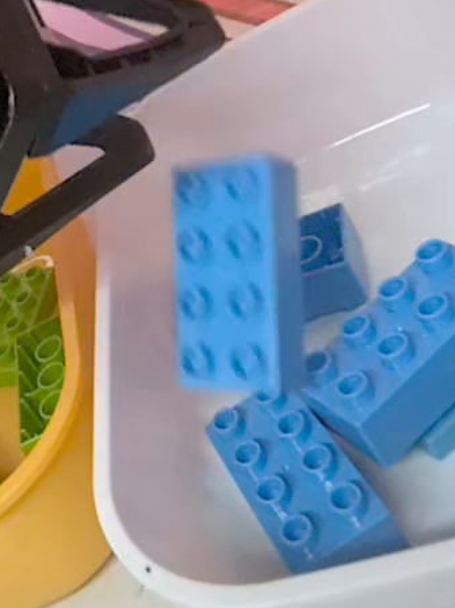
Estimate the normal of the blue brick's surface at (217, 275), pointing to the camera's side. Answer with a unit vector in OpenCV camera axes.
(-0.52, 0.17, -0.83)
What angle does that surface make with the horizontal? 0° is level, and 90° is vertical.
51 degrees
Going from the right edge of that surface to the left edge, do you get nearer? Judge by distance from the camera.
No
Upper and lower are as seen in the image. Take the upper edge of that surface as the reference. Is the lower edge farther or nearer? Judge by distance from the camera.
Farther
